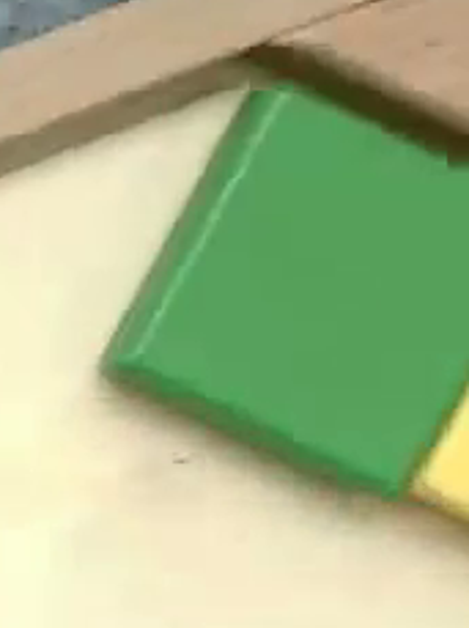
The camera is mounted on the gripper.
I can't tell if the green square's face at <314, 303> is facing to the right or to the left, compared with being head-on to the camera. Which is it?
right
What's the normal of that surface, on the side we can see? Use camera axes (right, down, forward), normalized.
[0.36, -0.06, -0.93]
